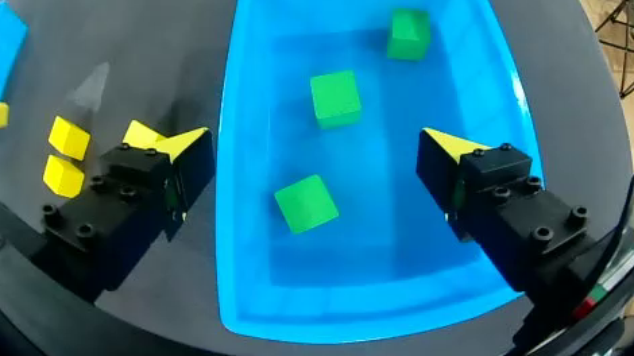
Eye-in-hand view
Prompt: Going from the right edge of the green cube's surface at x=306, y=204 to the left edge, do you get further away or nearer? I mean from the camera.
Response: Further away.

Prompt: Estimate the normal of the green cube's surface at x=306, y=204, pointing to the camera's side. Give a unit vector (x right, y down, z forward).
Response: x=-0.11, y=-0.08, z=-0.99

